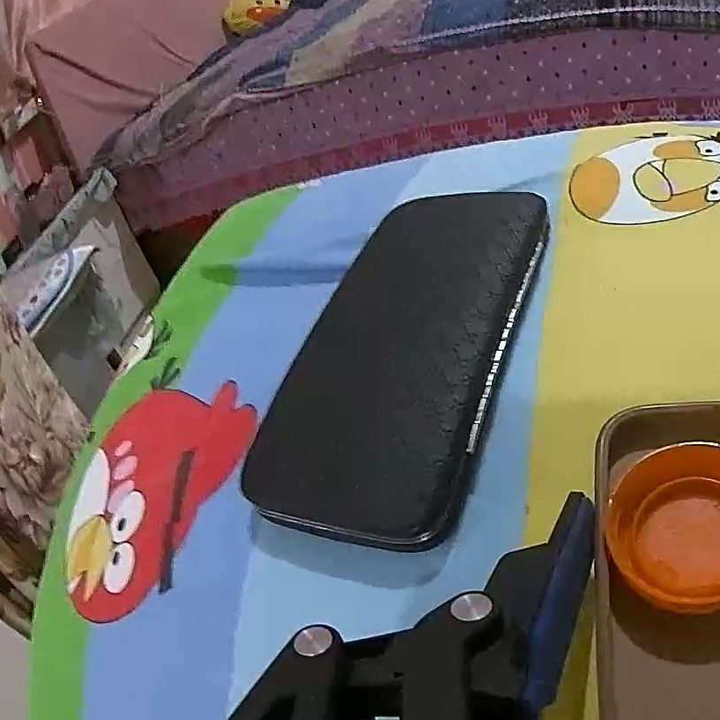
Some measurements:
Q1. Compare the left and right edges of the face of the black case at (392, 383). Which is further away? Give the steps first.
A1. Normal (right, down, forward): x=-0.41, y=-0.64, z=-0.65
Result: The left edge.

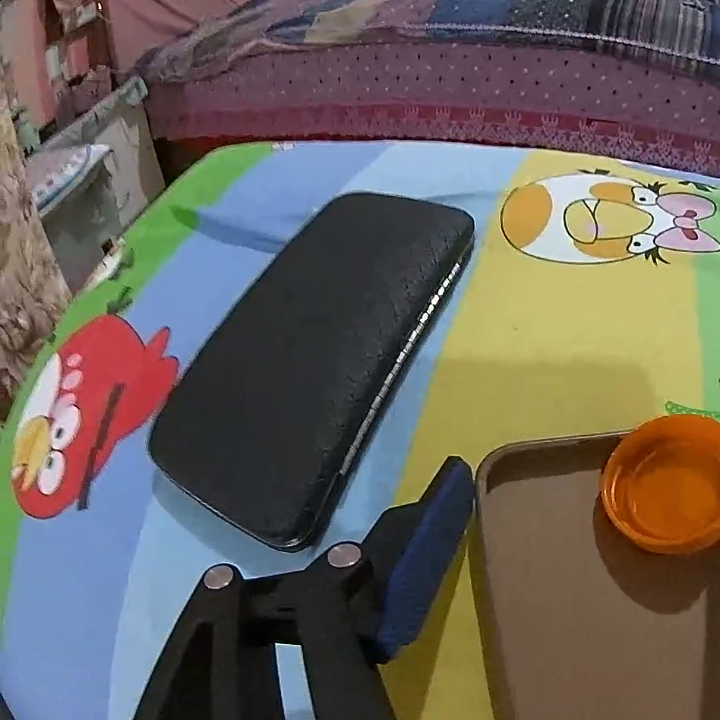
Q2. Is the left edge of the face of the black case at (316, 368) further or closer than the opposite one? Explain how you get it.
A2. Normal (right, down, forward): x=-0.24, y=-0.59, z=-0.77
Result: Further.

